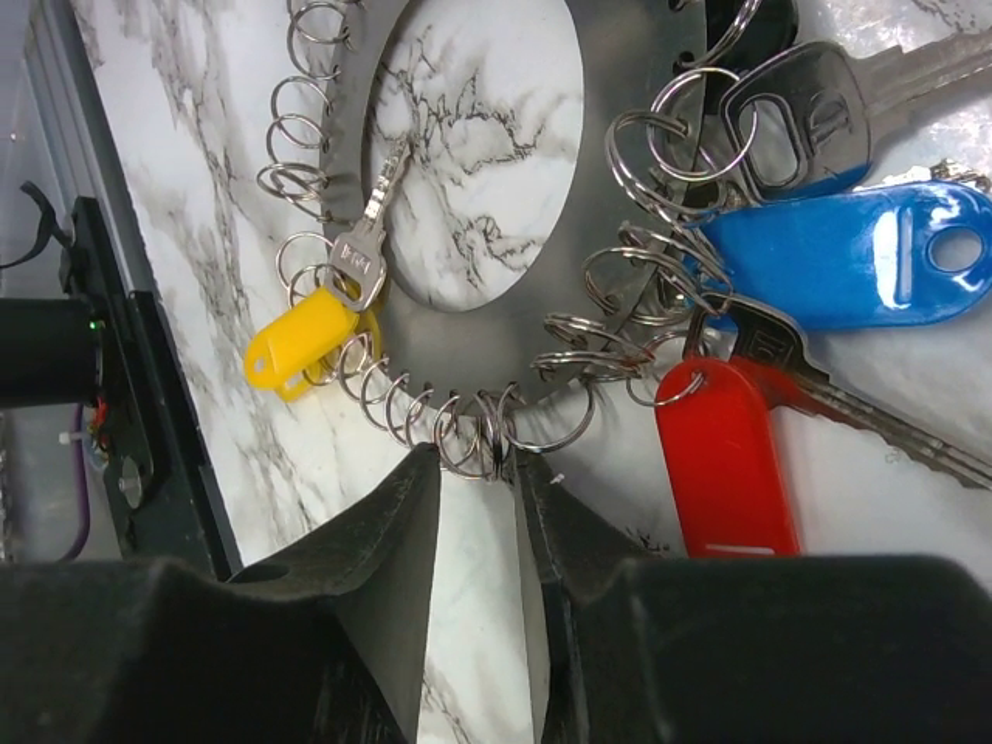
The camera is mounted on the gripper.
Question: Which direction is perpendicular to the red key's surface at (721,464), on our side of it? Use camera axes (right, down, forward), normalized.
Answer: (-0.66, 0.16, -0.74)

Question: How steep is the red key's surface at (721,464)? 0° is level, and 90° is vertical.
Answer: 6°.

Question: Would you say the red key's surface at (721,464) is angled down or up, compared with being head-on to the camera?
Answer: Down.

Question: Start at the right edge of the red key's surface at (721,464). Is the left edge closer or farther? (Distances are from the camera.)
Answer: Farther.

